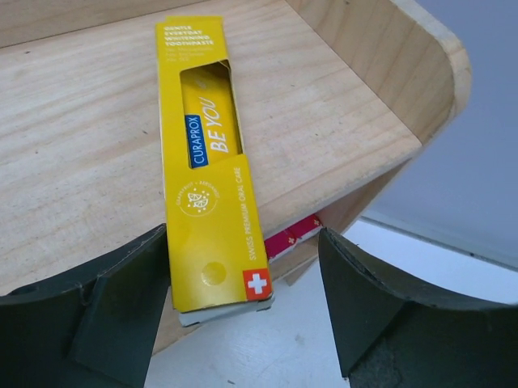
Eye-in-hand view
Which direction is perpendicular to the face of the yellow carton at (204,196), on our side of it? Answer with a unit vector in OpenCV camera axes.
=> x=0.07, y=-0.48, z=-0.88
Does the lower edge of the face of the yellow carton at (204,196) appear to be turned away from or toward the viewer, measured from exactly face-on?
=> toward
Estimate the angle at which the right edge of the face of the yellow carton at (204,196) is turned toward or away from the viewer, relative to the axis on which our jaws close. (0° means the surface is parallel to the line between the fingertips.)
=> away by 4 deg
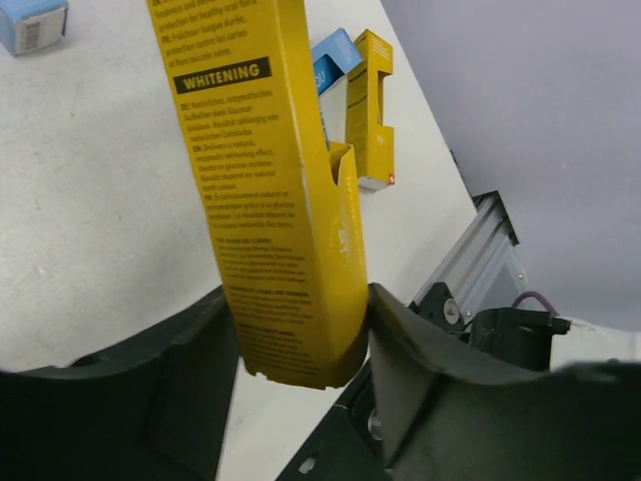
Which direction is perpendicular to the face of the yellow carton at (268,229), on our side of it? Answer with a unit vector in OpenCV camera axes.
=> x=-0.34, y=0.41, z=-0.85
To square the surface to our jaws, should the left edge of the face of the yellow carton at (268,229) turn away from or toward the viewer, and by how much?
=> turn it toward the viewer by 19 deg
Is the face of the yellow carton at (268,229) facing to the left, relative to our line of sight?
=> yes
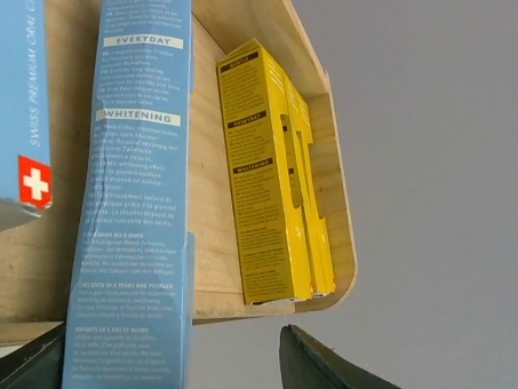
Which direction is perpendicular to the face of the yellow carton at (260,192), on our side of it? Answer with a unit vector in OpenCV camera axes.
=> x=-0.38, y=-0.18, z=-0.91
